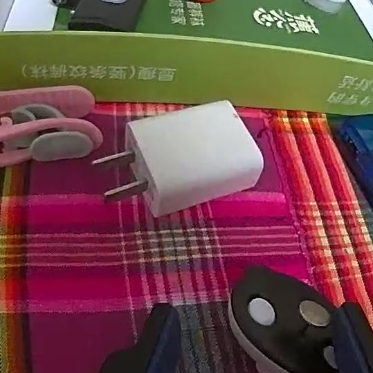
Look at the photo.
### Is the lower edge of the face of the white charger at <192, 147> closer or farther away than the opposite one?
Closer

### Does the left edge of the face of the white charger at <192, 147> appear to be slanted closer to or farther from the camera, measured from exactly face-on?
Closer to the camera

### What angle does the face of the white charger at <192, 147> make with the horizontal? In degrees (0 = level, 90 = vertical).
4°

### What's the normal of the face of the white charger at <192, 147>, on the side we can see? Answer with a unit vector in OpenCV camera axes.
x=0.15, y=-0.49, z=-0.86

